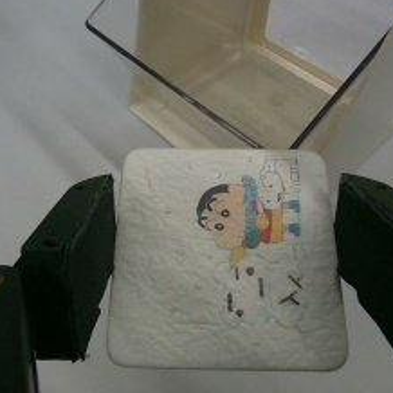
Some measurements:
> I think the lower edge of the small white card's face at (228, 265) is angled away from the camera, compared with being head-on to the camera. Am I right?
nope
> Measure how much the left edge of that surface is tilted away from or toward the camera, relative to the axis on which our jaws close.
3° away
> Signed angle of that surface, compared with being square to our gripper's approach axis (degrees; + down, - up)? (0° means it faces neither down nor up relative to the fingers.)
-41
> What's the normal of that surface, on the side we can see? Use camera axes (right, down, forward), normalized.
[-0.03, -0.35, -0.94]
